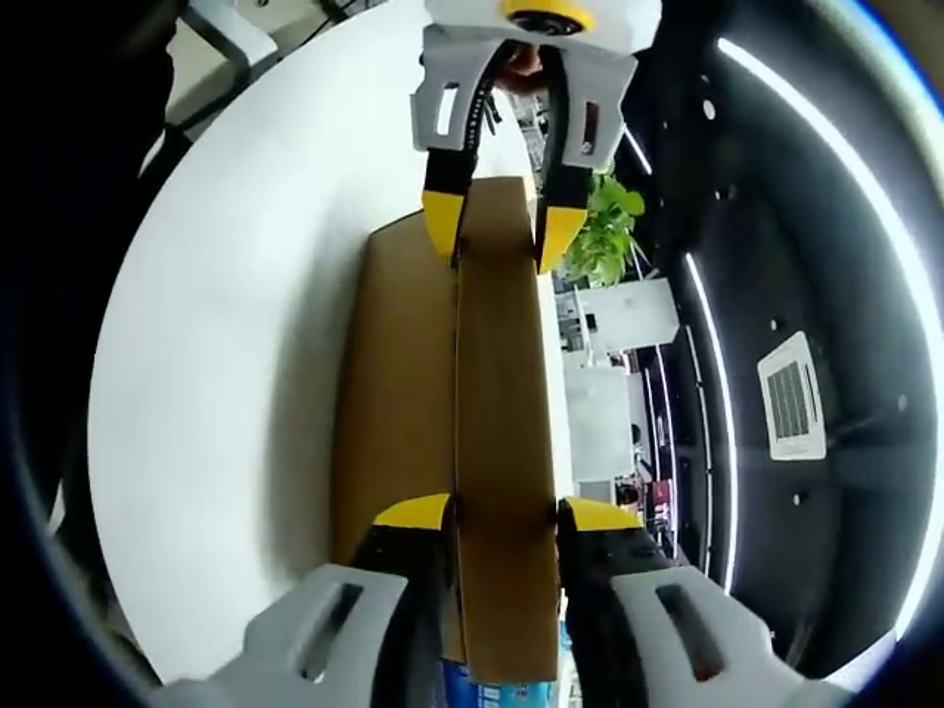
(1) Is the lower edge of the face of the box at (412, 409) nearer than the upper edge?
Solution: Yes
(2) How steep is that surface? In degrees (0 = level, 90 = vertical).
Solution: 87 degrees
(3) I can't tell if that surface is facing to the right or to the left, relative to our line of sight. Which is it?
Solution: To the left
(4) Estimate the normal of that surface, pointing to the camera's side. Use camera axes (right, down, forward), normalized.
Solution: (-0.49, -0.35, -0.80)
